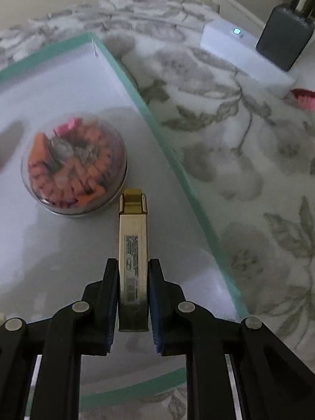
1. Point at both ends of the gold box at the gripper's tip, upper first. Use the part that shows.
(132, 188) and (134, 331)
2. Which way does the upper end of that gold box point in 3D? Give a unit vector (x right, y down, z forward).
[-0.06, -0.93, 0.37]
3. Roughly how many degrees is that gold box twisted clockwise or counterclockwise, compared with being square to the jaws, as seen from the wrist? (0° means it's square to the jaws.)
counterclockwise by 1°
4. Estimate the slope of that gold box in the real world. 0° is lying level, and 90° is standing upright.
8°
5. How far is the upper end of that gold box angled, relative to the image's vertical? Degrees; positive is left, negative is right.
1
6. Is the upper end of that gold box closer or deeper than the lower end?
deeper
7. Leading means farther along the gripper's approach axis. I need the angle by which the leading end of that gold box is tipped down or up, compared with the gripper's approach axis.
up by 53°
